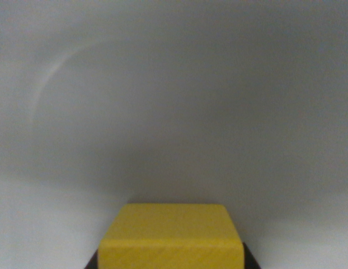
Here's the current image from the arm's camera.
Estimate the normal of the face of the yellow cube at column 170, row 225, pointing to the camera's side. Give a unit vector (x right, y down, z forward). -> [0.01, -0.99, -0.14]
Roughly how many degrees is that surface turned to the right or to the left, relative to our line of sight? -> 0 deg
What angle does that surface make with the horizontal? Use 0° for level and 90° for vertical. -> 87 deg
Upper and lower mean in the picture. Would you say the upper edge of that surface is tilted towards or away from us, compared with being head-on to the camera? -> away
